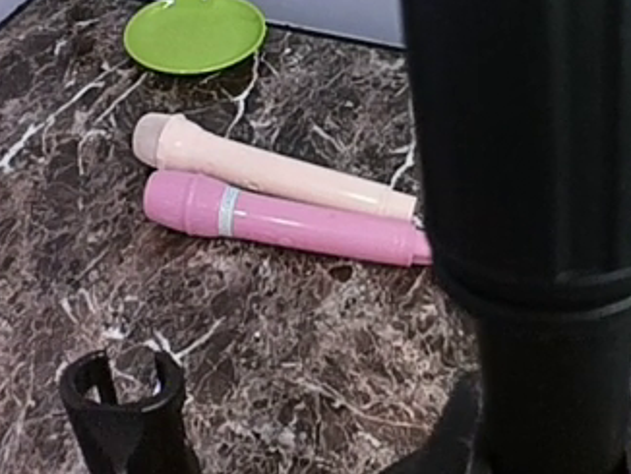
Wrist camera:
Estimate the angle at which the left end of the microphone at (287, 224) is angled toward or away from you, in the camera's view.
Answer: 6° away.
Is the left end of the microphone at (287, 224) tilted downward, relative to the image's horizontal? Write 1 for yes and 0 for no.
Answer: 0
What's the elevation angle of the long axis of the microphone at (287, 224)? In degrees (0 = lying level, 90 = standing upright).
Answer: 6°.
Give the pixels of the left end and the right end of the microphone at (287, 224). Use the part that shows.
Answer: (144, 191) and (432, 249)
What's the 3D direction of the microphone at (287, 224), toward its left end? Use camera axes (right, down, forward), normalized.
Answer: (-0.98, -0.17, 0.06)
